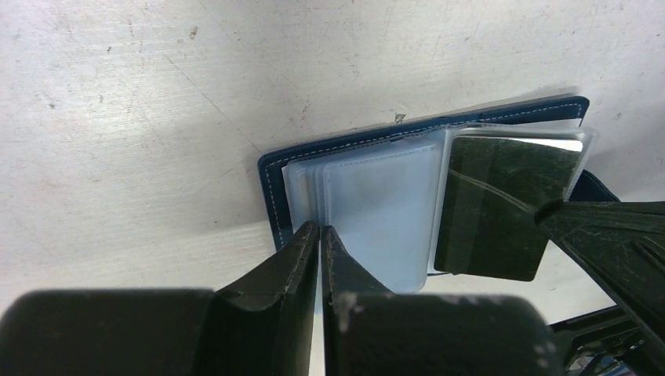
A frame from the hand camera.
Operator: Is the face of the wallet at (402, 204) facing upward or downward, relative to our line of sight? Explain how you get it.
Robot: Normal (right, down, forward): [0.32, 0.46, -0.83]
Result: down
